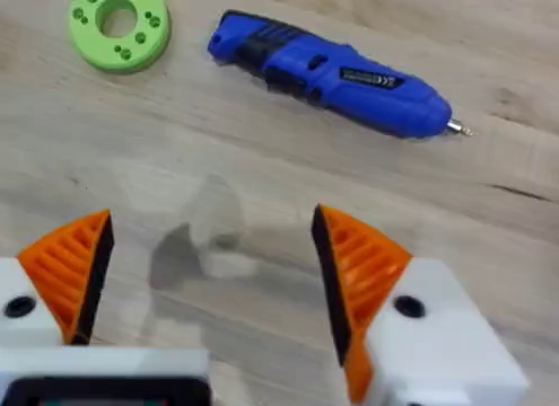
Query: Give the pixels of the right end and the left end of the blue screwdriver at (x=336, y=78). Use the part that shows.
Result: (x=468, y=137) and (x=216, y=25)
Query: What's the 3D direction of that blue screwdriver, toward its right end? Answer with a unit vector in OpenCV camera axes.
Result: [0.89, 0.45, 0.05]
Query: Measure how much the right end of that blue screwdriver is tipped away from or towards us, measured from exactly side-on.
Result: 2° away.
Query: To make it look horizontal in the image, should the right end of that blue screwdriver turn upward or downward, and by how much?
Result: Turn it 24° up.
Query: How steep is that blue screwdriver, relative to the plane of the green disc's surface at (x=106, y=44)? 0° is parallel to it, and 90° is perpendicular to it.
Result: 3°.
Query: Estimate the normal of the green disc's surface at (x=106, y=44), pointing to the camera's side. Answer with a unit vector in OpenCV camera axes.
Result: [0.14, -0.05, -0.99]
